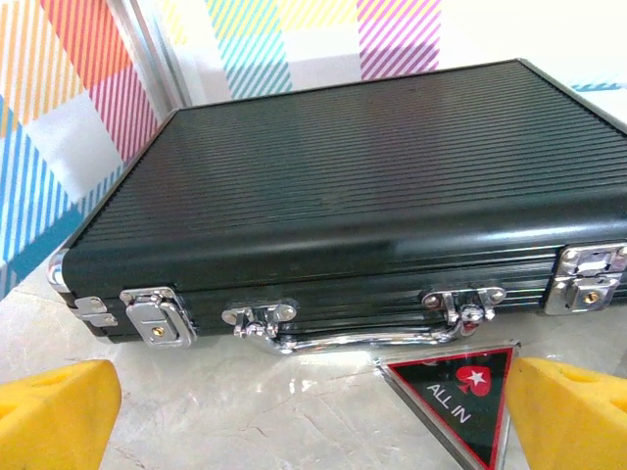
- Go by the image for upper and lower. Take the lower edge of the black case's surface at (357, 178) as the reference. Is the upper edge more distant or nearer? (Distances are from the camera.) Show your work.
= Normal (right, down, forward): (-0.15, -0.77, -0.62)
Result: More distant.
